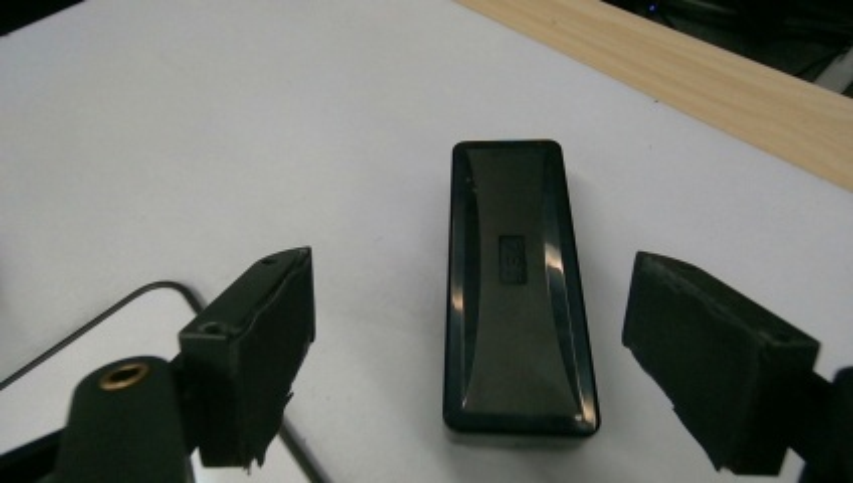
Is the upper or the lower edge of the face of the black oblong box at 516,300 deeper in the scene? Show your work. Normal (right, down, forward): (-0.07, -0.51, -0.86)
Result: The upper edge
